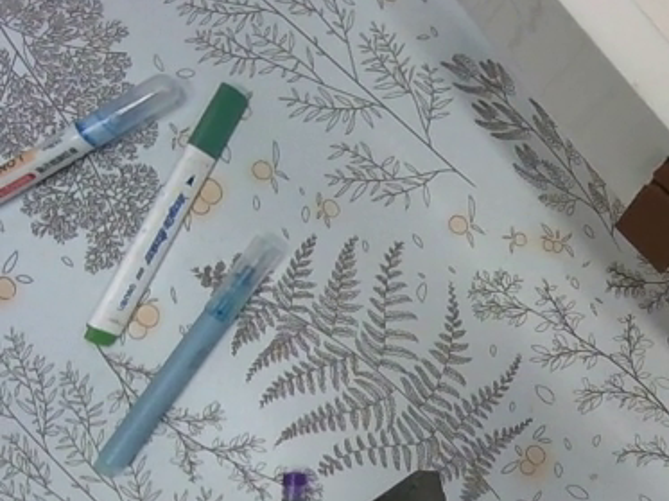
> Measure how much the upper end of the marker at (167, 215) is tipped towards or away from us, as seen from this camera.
1° away from us
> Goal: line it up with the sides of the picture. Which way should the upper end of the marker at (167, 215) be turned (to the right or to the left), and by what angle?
Turn it 29° to the left
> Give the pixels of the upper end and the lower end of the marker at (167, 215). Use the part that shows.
(236, 88) and (97, 344)
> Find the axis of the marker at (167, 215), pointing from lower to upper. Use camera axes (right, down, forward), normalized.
(0.47, -0.88, 0.07)
